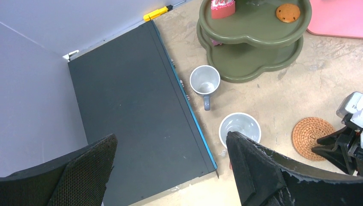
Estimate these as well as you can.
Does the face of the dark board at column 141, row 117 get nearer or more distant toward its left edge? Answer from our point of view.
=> More distant.
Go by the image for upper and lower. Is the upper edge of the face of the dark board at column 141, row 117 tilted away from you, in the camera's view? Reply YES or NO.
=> YES
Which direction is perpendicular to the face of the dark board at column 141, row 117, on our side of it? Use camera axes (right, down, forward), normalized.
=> (-0.19, -0.21, -0.96)
